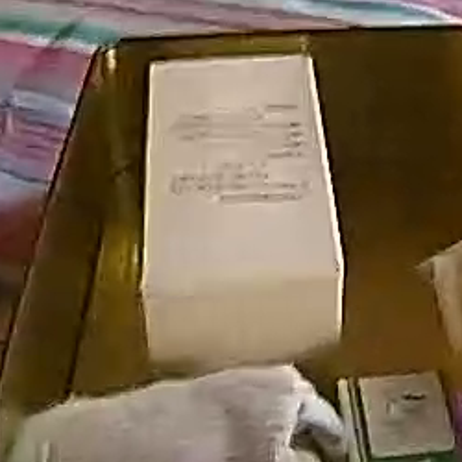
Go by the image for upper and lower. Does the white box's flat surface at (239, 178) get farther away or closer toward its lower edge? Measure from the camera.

Closer.

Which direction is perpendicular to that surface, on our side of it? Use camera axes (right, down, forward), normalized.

x=-0.02, y=-0.73, z=-0.68

